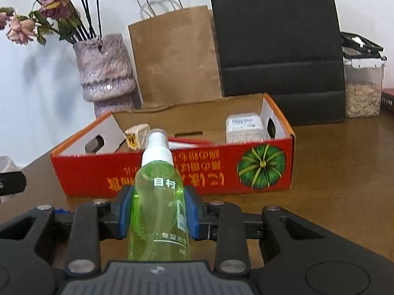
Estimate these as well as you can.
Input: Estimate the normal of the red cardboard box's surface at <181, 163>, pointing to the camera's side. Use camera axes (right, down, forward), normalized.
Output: [-0.10, 0.45, -0.89]
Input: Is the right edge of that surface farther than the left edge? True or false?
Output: false
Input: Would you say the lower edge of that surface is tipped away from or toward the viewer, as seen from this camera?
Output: away from the viewer
